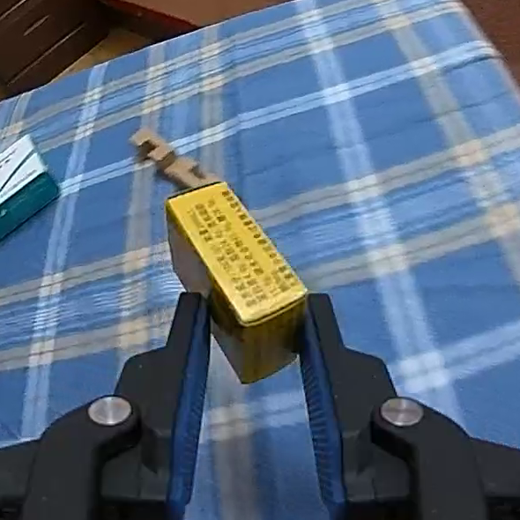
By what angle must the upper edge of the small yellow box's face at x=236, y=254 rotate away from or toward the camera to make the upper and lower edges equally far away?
turn it 36 deg toward the camera
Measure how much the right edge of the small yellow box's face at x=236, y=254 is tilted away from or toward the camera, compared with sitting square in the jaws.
3 deg toward the camera
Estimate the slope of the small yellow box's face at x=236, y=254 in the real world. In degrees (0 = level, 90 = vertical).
16 deg
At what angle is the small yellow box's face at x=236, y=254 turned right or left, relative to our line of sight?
5 deg left
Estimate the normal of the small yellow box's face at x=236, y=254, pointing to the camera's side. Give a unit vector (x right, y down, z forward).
x=-0.04, y=-0.58, z=-0.82
